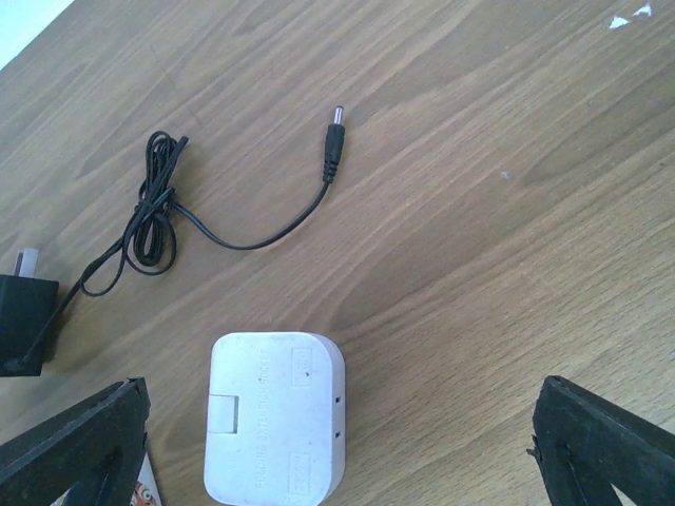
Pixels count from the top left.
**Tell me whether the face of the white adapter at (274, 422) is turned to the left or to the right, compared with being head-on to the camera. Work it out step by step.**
Normal (right, down, forward): x=-0.29, y=-0.23, z=-0.93
Result: left

